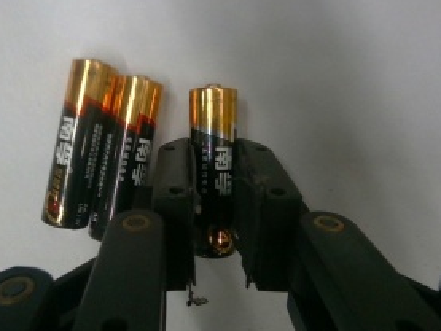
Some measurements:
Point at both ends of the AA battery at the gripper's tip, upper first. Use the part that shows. (212, 85) and (215, 257)
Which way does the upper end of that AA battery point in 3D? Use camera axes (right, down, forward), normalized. x=-0.01, y=-0.99, z=-0.15
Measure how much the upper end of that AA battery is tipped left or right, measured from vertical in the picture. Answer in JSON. {"direction": "left", "degrees": 1}
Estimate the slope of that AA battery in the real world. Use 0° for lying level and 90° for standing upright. 5°
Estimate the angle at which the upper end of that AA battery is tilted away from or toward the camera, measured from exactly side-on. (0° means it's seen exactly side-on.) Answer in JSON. {"direction": "toward", "degrees": 10}
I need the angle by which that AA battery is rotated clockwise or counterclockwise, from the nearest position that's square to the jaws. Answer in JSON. {"direction": "counterclockwise", "degrees": 2}
